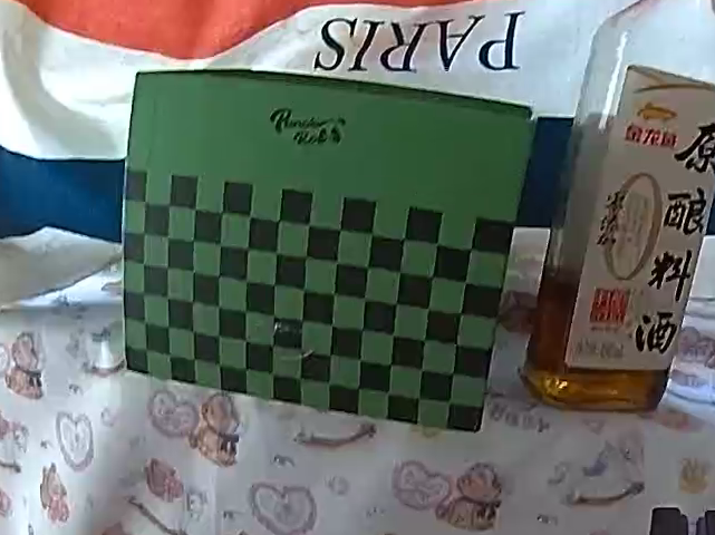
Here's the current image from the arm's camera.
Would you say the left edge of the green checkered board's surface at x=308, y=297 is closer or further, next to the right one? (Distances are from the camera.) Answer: Further.
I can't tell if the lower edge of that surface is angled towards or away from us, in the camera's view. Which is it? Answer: Away from us.
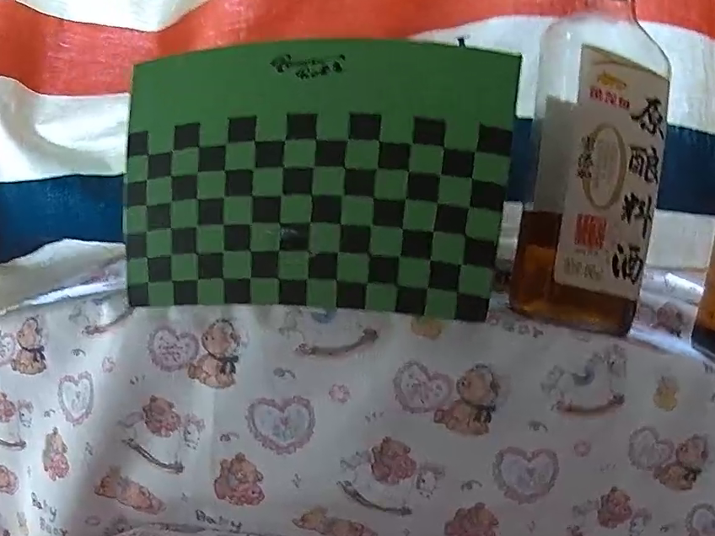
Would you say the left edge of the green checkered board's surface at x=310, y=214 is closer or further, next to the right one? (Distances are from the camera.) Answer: Further.
